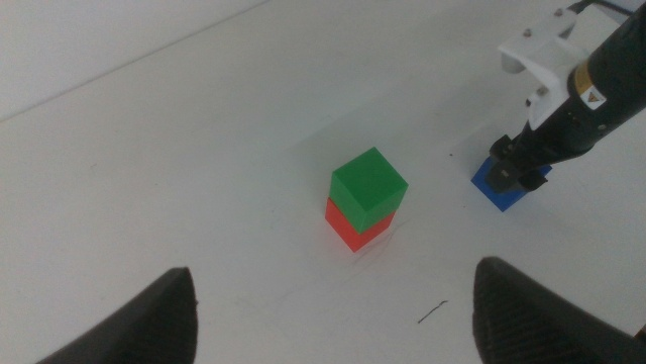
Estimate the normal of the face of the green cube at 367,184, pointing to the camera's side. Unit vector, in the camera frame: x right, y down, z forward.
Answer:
x=0.05, y=-0.47, z=-0.88
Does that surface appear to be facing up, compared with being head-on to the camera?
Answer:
yes
